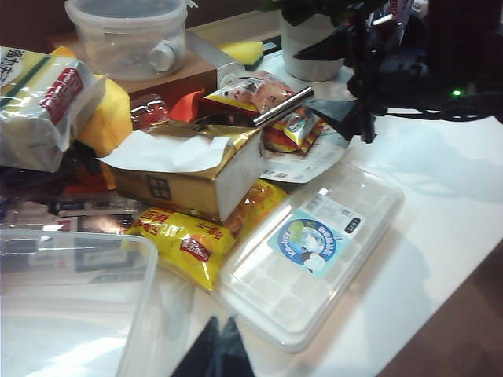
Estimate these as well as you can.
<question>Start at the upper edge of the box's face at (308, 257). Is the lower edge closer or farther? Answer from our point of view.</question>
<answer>Closer</answer>
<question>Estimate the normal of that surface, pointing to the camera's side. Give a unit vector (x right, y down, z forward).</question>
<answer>[0.02, -0.70, -0.71]</answer>
